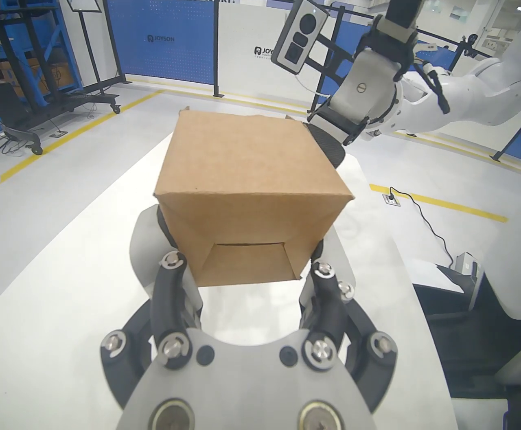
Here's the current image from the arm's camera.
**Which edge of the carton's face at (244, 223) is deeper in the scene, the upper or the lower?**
The lower edge

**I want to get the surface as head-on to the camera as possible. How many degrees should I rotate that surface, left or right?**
Turn it left by 9°

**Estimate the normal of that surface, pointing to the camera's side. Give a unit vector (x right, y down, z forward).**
[0.16, 0.73, -0.66]

